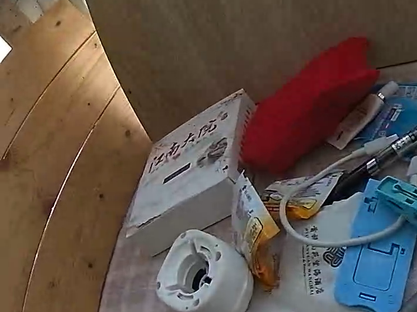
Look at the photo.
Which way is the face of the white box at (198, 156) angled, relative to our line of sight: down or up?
up
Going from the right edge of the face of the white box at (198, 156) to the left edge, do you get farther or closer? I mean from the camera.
farther
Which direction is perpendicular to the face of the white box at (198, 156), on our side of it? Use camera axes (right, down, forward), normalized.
(-0.60, -0.64, -0.48)
